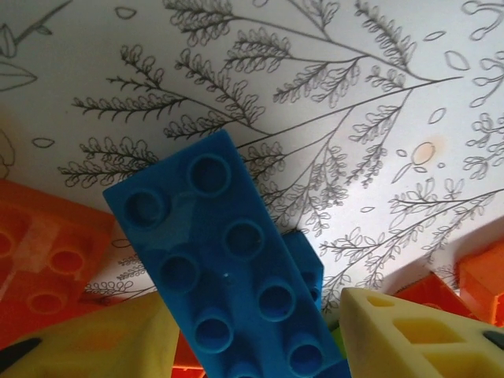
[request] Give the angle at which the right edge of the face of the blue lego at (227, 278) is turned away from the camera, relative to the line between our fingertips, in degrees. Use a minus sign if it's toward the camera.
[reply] 4
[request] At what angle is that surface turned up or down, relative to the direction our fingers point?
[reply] up by 20°
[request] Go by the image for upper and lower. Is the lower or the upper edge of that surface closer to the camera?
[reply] upper
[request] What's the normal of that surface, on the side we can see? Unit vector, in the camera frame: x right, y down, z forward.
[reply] x=0.06, y=0.10, z=-0.99
